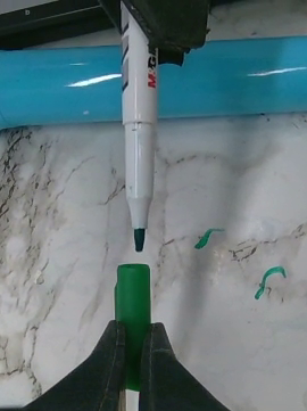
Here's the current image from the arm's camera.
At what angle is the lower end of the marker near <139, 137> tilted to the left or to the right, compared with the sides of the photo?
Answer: To the right by 1 degree.
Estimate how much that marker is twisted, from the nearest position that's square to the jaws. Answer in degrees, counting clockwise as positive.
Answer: 0
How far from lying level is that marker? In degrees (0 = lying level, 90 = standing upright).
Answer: 22 degrees.
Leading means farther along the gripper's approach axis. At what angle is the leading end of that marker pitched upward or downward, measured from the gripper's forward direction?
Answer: Upward by 51 degrees.
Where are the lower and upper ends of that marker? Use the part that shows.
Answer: <140, 252> and <138, 3>
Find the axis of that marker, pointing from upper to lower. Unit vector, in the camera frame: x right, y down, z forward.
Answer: (0.00, 1.00, 0.04)
